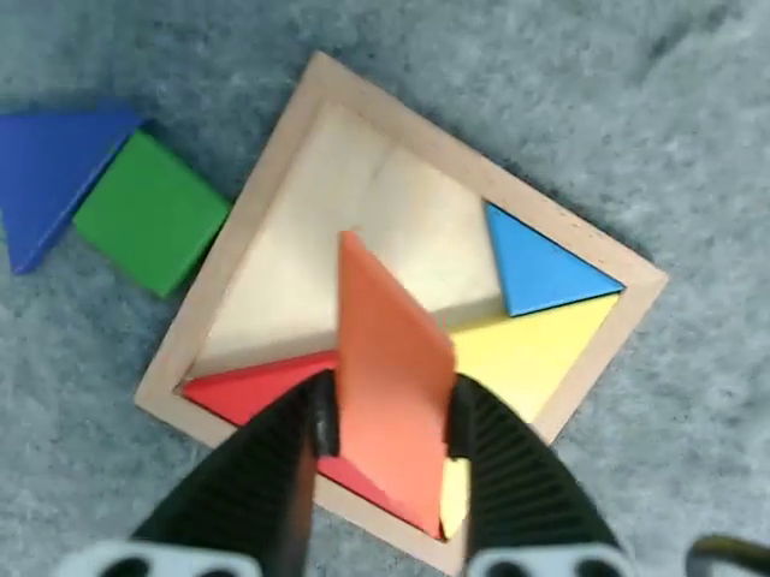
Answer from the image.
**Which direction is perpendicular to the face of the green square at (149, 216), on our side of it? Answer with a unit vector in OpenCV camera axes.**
x=-0.05, y=0.21, z=-0.98

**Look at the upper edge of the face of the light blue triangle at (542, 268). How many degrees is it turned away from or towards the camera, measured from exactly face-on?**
8° towards the camera.

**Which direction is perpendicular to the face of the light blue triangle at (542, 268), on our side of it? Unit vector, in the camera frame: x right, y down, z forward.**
x=-0.04, y=0.17, z=-0.99

